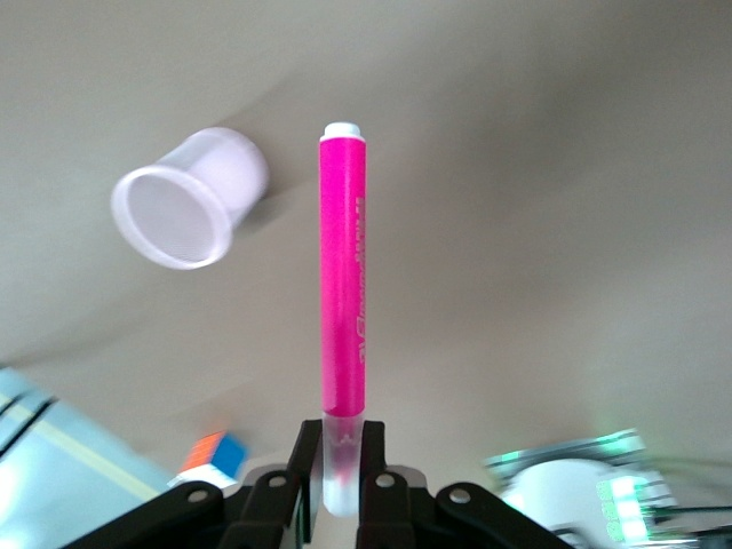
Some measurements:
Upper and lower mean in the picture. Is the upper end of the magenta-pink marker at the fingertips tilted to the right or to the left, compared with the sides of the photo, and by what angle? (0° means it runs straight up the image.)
0°.
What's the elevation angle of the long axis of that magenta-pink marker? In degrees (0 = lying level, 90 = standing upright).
27°.
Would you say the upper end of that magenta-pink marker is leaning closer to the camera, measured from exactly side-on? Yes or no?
Yes.
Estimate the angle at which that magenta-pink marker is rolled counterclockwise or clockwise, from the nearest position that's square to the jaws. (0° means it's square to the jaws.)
Clockwise by 1°.
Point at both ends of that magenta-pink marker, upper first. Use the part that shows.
341,122 and 343,515
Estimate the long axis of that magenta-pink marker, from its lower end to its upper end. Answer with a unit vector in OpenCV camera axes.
[0.00, -0.98, -0.18]
